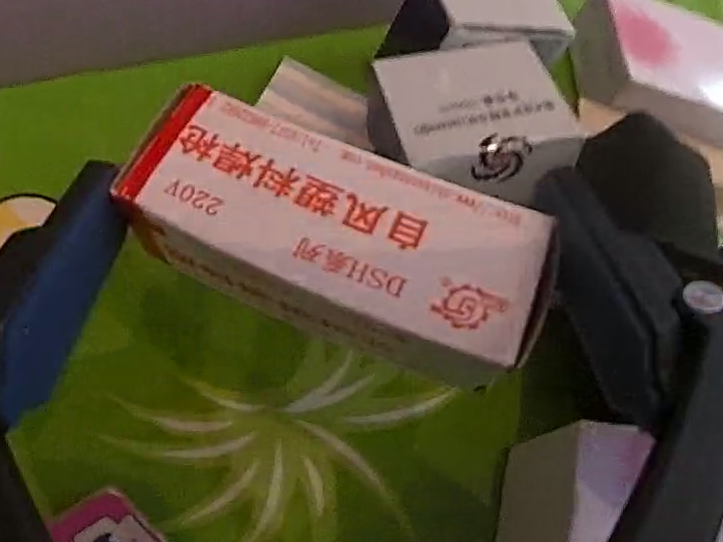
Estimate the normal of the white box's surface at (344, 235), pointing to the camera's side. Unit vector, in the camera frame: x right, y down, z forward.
(0.06, -0.31, -0.95)
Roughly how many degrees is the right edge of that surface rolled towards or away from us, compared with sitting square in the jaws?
0 deg
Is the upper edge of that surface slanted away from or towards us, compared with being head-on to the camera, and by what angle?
21 deg away
